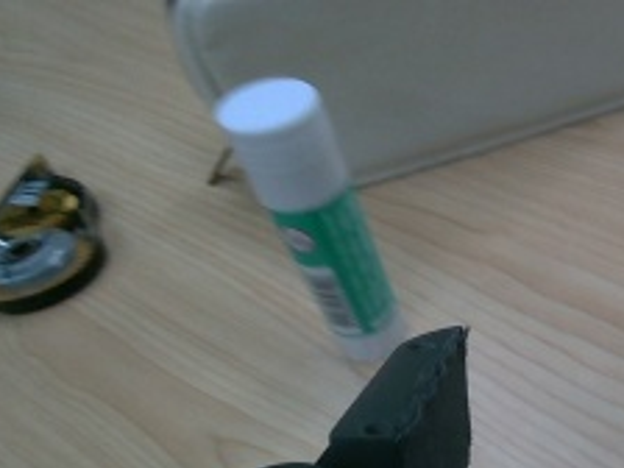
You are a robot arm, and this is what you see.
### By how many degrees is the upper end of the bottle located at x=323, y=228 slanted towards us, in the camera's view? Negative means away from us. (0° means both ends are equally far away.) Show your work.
Ends: upper x=257, y=80; lower x=380, y=358
Axis, lower to upper (right, down, forward): (-0.31, -0.76, -0.57)
Result: 36

